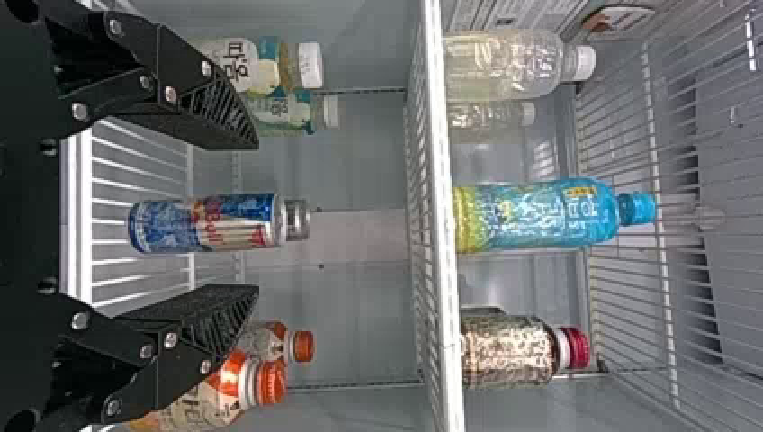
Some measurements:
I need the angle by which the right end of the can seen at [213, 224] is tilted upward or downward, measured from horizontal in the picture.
Up by 3 deg

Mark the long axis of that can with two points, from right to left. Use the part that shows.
[286, 220] and [128, 229]

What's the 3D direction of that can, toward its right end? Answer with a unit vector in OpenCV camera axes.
[1.00, -0.06, 0.05]

